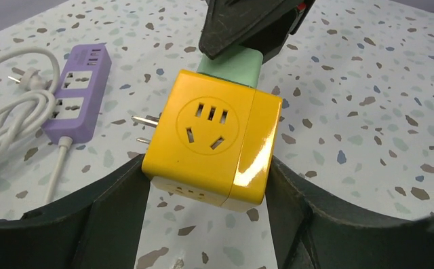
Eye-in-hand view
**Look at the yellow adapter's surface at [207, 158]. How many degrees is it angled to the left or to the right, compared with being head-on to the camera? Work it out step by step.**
Normal (right, down, forward): [0.03, -0.39, -0.92]
Result: 0 degrees.

